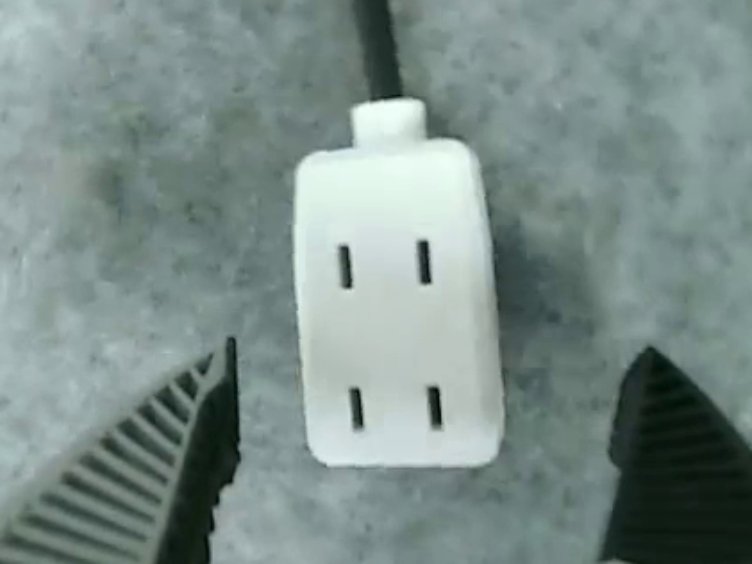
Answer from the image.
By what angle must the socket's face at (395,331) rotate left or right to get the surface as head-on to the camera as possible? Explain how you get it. Normal (right, down, forward): [-0.22, 0.13, -0.97]
Result: turn it right by 12°
